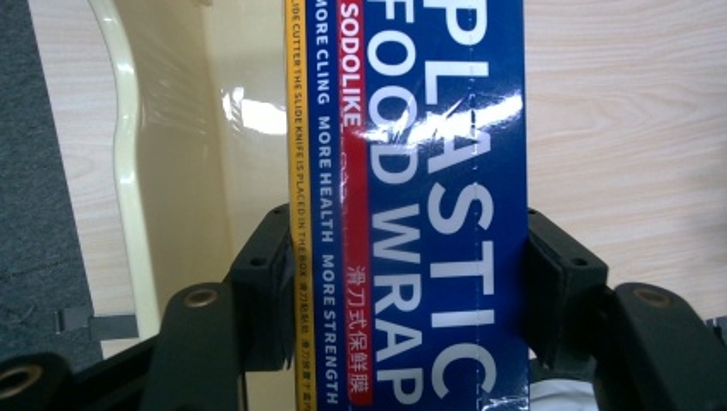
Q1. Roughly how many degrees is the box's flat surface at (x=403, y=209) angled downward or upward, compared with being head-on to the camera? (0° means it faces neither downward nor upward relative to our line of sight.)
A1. Down by 1°

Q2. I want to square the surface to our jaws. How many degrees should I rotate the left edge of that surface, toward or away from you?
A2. Turn it away from me by 4°

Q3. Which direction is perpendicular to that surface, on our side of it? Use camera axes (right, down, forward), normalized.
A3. x=0.06, y=0.01, z=-1.00

